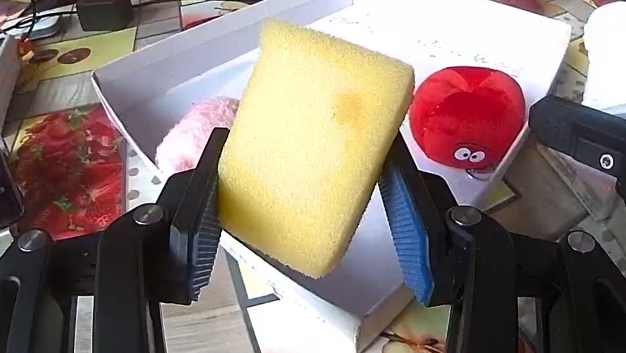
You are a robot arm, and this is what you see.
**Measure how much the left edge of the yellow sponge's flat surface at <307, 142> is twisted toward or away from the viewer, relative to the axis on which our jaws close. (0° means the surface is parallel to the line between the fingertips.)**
Away from the viewer by 10°

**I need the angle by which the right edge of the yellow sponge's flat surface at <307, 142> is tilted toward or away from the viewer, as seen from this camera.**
Toward the viewer by 8°

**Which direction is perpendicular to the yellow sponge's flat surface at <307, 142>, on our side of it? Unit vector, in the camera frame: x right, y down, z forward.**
[-0.13, 0.03, -0.99]

